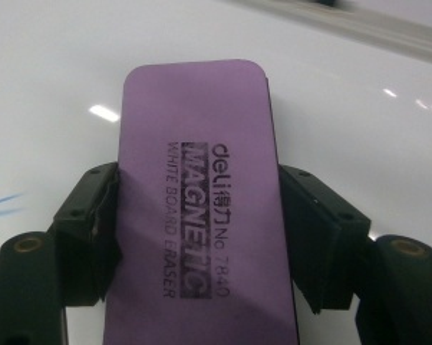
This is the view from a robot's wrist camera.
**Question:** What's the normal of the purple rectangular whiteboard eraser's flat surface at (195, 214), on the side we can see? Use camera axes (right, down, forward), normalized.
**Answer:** x=0.05, y=-0.29, z=-0.96

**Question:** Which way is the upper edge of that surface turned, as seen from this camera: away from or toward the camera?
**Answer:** Away

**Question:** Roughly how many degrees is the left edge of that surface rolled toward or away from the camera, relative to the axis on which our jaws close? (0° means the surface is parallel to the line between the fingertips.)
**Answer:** 7° away

